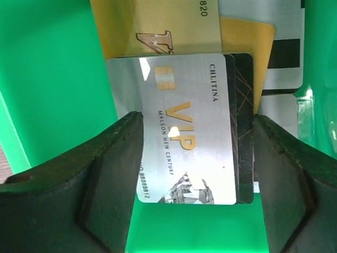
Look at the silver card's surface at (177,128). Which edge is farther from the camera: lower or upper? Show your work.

Normal (right, down, forward): [-0.24, 0.50, -0.83]
Result: lower

